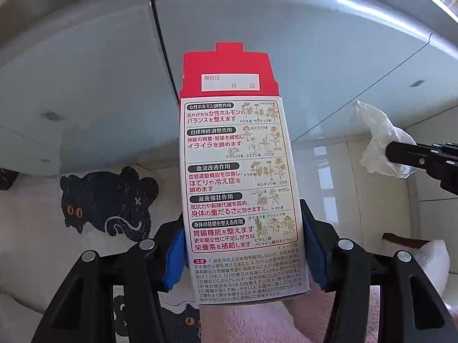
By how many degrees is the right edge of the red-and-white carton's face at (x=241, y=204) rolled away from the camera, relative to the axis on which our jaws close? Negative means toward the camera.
7
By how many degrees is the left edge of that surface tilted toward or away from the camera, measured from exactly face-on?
Toward by 6°
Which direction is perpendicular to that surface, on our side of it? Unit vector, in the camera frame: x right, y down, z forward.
[0.06, -0.19, -0.98]
